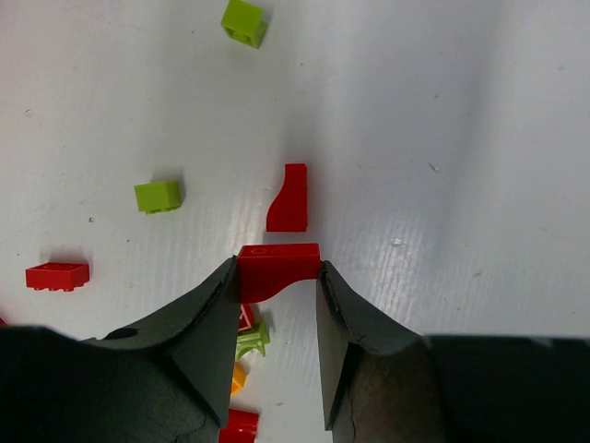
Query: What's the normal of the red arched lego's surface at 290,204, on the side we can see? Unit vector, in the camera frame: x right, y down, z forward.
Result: [-0.07, 0.10, -0.99]
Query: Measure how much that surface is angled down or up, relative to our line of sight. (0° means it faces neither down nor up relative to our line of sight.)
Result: down by 3°
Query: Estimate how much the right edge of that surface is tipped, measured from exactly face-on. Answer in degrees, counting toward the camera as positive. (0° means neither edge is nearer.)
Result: 5
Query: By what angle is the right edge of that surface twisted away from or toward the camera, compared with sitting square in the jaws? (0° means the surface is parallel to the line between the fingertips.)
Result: toward by 4°
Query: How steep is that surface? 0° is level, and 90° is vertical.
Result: 1°
